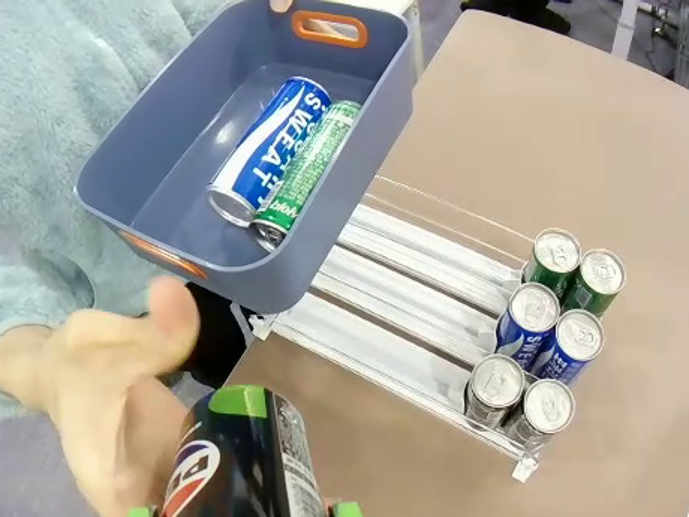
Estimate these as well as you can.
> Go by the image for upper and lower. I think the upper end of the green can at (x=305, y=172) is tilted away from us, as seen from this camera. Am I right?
Yes
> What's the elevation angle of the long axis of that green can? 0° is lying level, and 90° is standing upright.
1°
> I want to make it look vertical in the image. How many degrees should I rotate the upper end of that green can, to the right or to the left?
Turn it 33° left
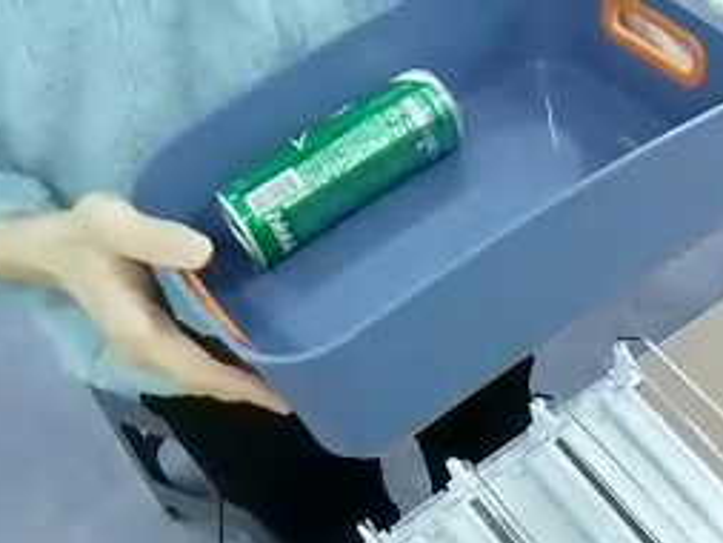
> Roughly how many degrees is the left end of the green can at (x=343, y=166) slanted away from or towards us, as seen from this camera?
14° towards
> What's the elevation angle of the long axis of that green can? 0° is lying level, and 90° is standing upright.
0°
